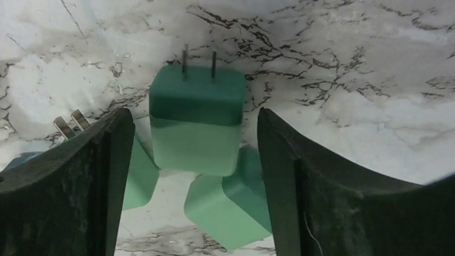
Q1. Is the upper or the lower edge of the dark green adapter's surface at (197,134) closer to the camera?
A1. Upper.

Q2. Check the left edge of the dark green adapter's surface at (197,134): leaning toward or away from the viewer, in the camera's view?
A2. Away.

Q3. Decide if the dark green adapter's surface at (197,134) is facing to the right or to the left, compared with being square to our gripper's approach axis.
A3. Left.

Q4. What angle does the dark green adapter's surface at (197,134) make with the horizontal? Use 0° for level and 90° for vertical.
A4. 1 degree.

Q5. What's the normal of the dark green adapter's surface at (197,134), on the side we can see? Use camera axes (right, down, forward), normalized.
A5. x=-0.13, y=0.61, z=-0.78

